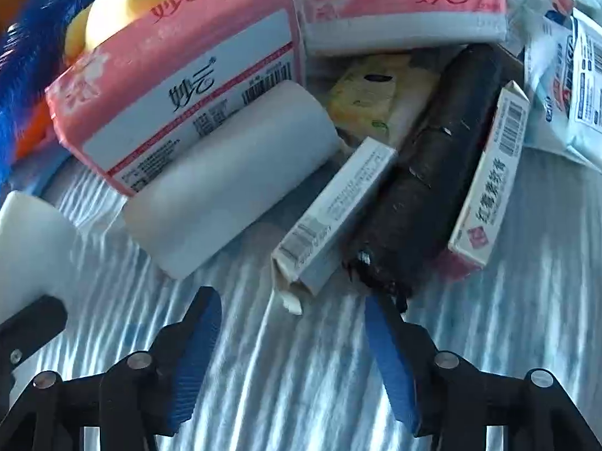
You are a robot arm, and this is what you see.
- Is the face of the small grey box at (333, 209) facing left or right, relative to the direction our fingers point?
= Left
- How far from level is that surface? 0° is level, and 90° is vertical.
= 3°
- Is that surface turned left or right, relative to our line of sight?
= Left
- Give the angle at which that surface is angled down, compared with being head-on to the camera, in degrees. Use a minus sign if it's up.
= -25
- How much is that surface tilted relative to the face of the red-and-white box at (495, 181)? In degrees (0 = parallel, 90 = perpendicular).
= 9°
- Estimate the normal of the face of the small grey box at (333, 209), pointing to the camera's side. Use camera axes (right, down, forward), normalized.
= [-0.22, -0.38, -0.90]
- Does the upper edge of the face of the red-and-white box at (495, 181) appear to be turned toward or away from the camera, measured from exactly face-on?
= Away
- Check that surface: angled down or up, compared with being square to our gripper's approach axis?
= Up
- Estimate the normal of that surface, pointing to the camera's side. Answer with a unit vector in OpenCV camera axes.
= [-0.07, -0.34, -0.94]
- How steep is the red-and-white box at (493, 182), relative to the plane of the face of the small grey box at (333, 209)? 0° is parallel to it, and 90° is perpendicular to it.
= 2°
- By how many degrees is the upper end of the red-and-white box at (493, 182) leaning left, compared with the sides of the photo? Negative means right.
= -17
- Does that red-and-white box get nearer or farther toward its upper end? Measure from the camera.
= Farther
